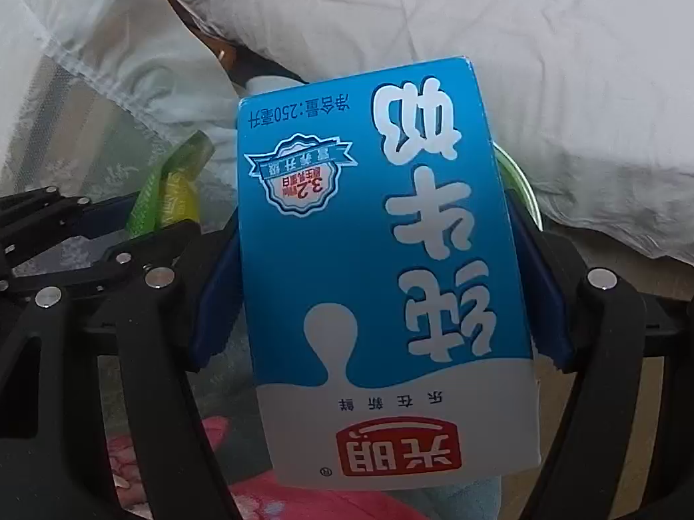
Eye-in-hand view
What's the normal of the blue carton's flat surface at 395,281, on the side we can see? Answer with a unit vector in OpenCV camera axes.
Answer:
[-0.21, -0.04, -0.98]
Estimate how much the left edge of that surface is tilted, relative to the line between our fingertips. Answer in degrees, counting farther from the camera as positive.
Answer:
8
